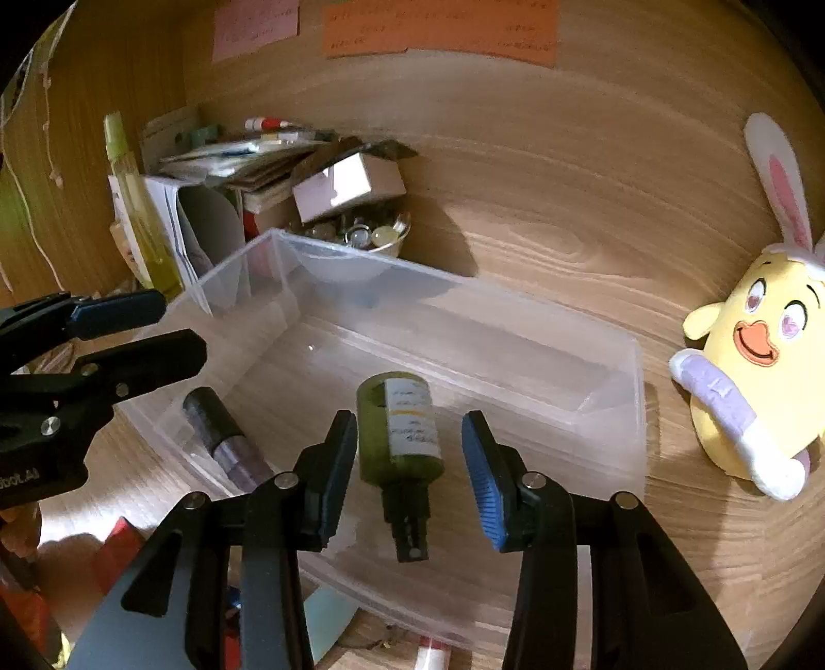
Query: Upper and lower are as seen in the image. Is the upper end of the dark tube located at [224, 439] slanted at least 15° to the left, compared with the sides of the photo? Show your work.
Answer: Ends: upper [192, 390]; lower [260, 485]
Result: yep
